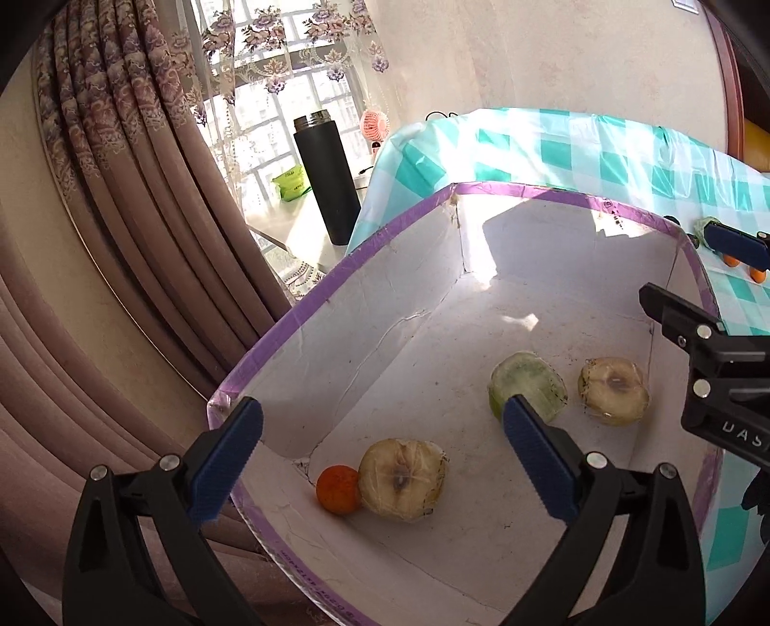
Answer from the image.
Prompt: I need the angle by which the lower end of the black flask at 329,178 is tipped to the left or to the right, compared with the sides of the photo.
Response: Right by 16°

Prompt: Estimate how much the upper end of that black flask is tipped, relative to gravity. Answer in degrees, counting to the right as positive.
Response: 5

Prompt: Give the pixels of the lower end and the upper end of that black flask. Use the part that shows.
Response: 347,244 and 311,112

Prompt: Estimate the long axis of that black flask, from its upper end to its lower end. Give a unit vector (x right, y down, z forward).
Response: x=0.21, y=0.82, z=0.53

